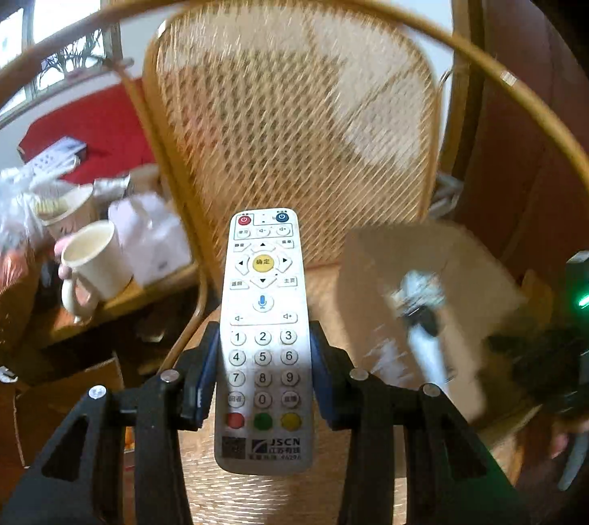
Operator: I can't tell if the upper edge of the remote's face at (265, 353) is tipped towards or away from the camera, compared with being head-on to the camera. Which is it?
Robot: away
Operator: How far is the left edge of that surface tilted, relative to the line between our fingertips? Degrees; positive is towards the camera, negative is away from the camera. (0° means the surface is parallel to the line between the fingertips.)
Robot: -6
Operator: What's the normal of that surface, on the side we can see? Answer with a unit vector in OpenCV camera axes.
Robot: (0.02, -0.56, -0.83)
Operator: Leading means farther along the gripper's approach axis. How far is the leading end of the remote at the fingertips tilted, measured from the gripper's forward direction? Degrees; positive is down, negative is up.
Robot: -41
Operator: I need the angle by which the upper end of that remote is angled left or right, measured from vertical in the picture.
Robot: 1 deg right
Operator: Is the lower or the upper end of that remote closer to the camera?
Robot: lower
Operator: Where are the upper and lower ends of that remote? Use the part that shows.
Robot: (264, 208) and (261, 475)
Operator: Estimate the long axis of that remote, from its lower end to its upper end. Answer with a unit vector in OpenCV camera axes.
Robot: (-0.06, -0.83, 0.55)
